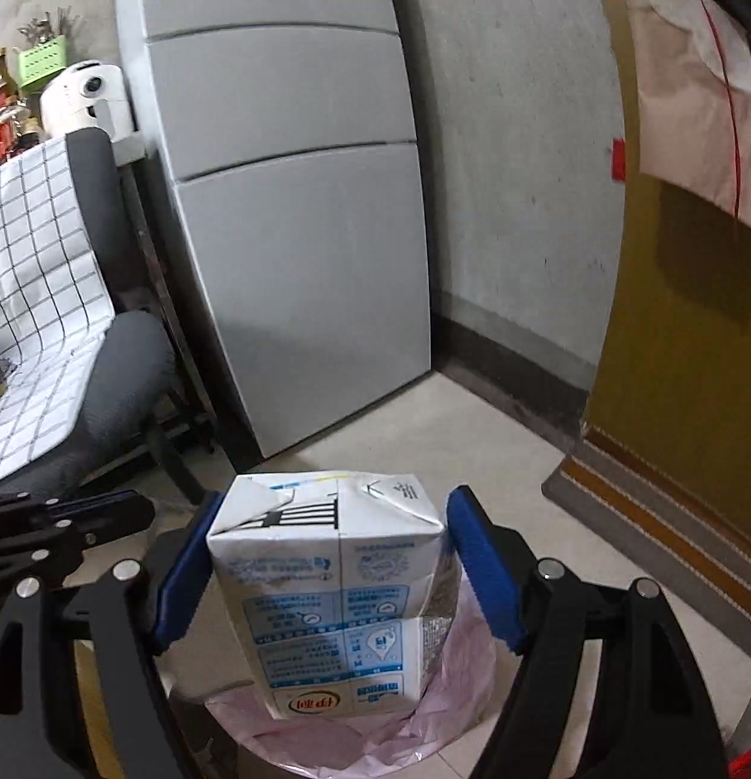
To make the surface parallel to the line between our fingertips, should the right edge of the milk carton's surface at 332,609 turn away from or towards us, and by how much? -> Turn it towards us by 5°
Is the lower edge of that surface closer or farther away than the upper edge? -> Farther away
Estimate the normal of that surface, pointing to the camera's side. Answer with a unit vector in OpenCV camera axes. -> (0.19, 0.13, -0.97)
